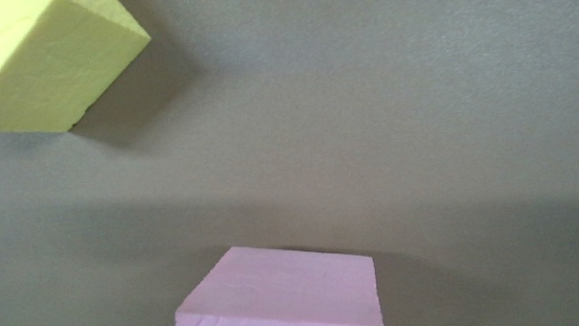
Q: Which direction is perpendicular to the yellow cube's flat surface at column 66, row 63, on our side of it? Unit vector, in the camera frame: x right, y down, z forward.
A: x=0.65, y=0.76, z=-0.01
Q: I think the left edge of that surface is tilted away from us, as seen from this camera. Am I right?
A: No
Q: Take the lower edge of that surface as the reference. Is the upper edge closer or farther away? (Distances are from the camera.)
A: Closer
